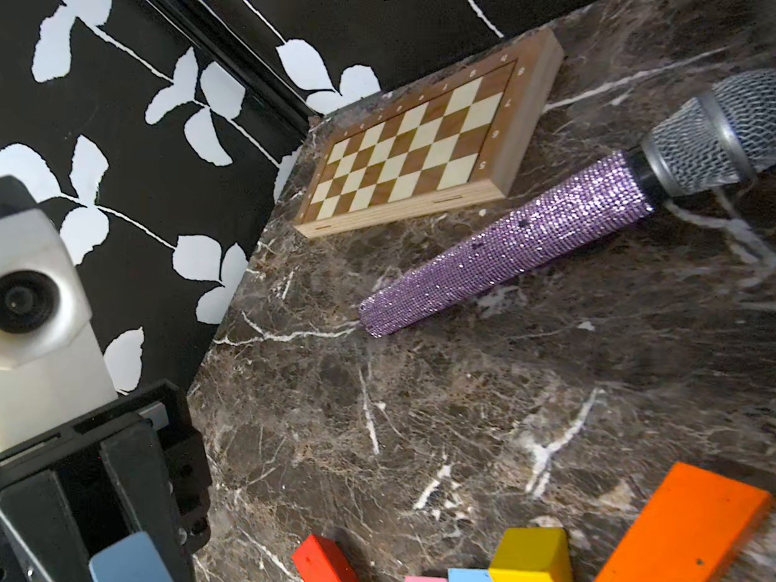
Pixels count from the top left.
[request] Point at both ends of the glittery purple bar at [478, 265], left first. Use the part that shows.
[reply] [363, 324] and [639, 181]
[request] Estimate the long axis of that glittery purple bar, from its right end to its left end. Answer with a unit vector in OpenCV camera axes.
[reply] [-0.79, 0.43, 0.44]
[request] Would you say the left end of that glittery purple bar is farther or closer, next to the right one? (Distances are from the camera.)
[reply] Farther
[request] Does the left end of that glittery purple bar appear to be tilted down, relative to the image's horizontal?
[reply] Yes
